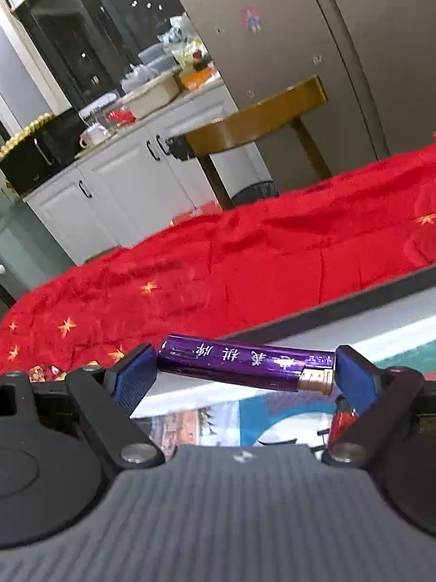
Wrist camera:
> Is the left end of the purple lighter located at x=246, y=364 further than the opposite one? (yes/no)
Yes.
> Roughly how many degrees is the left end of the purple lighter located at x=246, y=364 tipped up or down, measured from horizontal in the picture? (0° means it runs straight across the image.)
Up by 9°.
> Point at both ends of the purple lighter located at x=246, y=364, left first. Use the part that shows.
x=158, y=349 and x=334, y=375
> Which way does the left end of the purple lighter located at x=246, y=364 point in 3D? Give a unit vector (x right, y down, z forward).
[-0.95, -0.11, 0.30]
